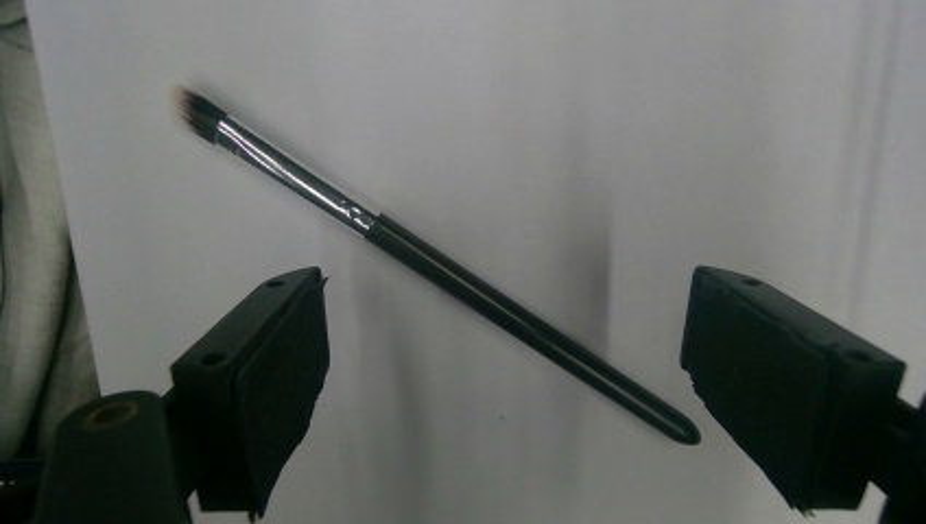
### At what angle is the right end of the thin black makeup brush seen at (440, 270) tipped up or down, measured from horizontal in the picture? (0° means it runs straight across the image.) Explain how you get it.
Ends: right (699, 440); left (174, 95)
Result: down by 33°

